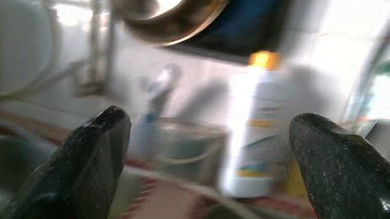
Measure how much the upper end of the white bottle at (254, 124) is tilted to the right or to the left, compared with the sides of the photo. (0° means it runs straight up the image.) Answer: 7 deg right
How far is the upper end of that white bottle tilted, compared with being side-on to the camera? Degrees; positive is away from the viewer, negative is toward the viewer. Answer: -11
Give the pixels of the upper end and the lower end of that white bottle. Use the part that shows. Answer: (263, 51) and (244, 199)
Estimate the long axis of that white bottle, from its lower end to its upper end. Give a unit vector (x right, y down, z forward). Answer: x=0.09, y=-0.99, z=-0.14
